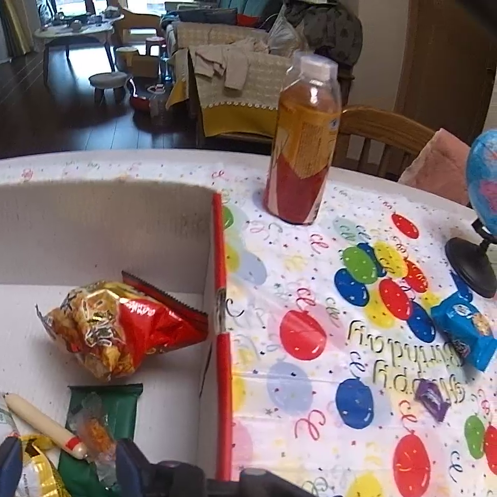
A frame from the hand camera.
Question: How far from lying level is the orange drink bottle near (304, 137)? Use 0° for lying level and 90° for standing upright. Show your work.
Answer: Ends: upper (315, 53); lower (287, 222)
Axis, lower to upper (right, down, forward): [0.21, -0.82, -0.53]
Up: [0.19, -0.74, -0.64]
Result: 82 degrees

